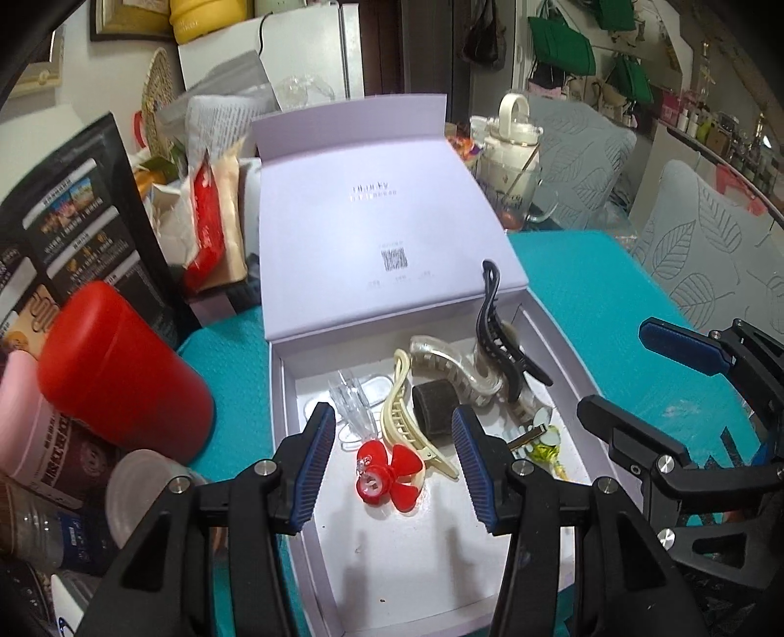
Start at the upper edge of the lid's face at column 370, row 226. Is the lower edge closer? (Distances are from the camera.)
Yep
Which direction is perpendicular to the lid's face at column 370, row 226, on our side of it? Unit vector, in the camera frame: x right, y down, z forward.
x=0.05, y=-0.38, z=-0.92
